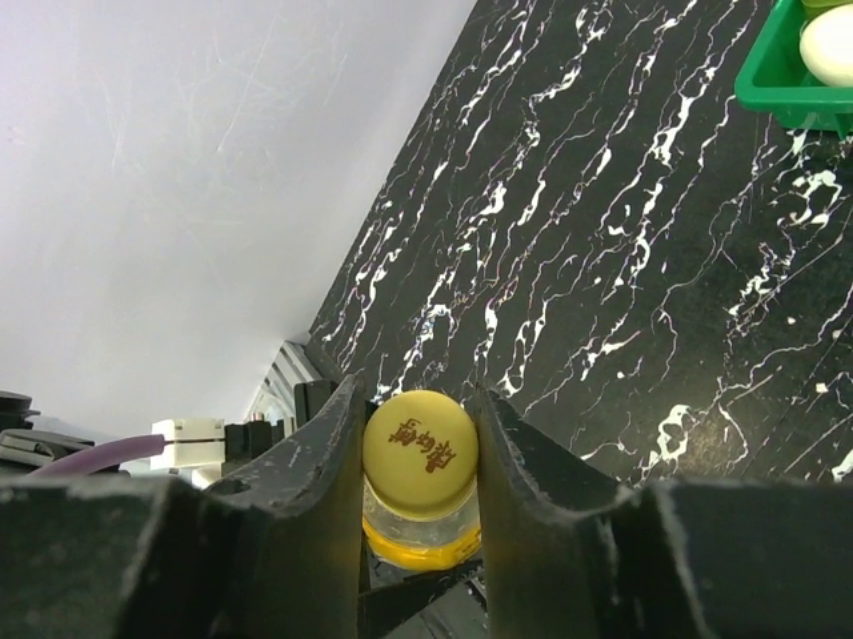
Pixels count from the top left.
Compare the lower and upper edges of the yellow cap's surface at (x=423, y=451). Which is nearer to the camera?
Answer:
the lower edge
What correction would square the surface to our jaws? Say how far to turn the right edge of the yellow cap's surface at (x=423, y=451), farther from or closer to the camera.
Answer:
turn it 2 degrees closer to the camera
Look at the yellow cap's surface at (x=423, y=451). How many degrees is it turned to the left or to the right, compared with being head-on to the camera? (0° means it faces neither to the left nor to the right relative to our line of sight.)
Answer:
0 degrees
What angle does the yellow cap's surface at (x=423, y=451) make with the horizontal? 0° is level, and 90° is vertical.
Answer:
46 degrees
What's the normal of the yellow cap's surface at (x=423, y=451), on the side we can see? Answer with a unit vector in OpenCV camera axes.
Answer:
(0.01, -0.45, -0.89)
